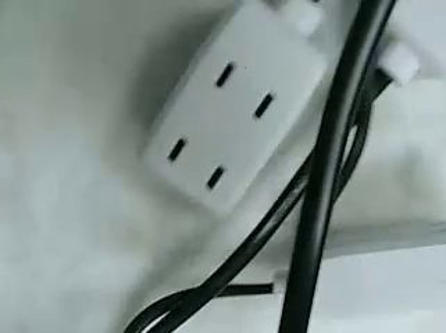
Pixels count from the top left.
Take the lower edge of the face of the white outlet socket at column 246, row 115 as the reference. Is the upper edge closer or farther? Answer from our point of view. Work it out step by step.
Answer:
Normal (right, down, forward): x=0.00, y=0.24, z=-0.97
Result: Closer.
